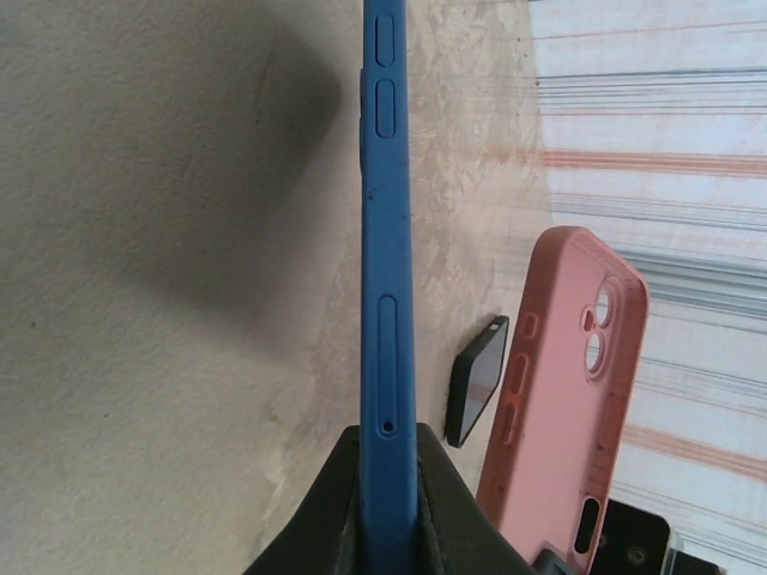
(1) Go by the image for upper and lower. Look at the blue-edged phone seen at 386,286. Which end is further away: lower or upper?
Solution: Upper.
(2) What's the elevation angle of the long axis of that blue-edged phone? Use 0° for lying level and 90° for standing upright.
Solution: 16°.
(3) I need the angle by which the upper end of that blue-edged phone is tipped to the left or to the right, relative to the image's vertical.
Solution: 0°.
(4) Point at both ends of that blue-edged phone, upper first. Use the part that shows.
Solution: 384,0 and 388,574
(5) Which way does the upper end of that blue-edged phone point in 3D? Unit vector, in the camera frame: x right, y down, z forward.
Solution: (-0.01, -0.97, 0.23)
